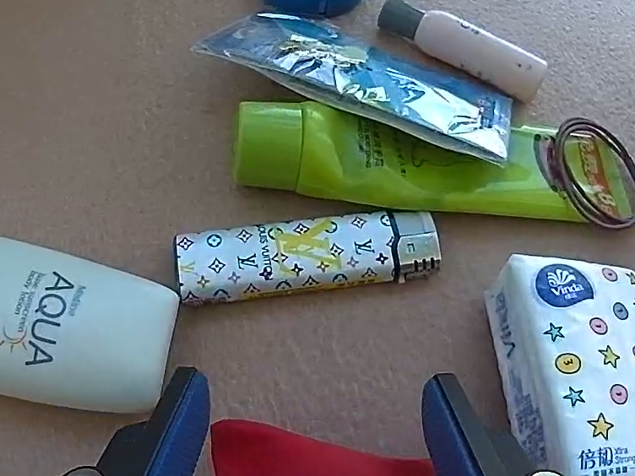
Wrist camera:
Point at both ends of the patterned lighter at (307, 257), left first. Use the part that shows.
(177, 280) and (437, 233)
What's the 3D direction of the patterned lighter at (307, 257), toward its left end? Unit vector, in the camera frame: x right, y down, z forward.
[-0.97, 0.17, -0.20]
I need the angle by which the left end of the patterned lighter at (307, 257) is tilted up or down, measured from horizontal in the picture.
Down by 10 degrees
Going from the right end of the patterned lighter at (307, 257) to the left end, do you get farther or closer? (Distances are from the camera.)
Closer
